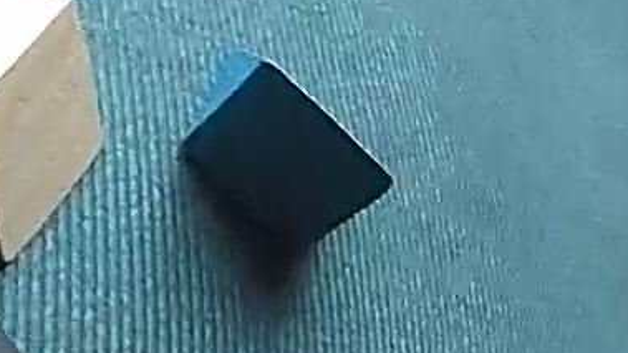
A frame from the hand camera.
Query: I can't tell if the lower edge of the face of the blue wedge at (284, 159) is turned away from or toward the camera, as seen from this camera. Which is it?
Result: away from the camera
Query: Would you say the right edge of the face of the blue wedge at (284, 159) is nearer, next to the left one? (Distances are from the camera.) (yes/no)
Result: yes
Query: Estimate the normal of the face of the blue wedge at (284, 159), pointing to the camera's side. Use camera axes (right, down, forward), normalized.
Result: (-0.31, 0.65, -0.70)
